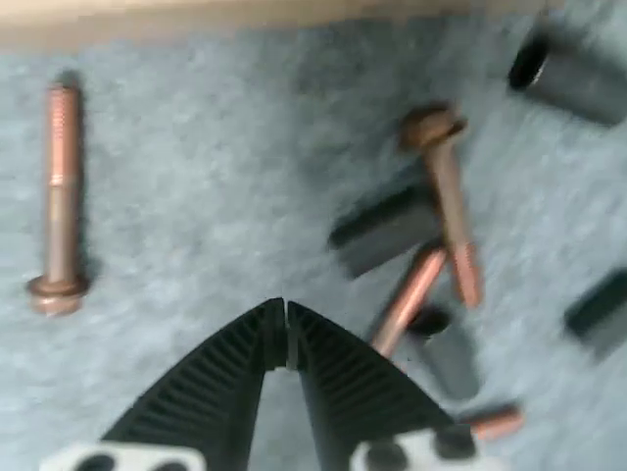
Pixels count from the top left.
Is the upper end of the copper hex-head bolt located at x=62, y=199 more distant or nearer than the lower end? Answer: nearer
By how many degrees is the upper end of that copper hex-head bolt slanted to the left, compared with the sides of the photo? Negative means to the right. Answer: -2
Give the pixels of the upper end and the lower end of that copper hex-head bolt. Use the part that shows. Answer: x=66, y=80 and x=59, y=314
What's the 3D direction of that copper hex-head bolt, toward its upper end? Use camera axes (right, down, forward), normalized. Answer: x=0.16, y=-0.96, z=-0.24
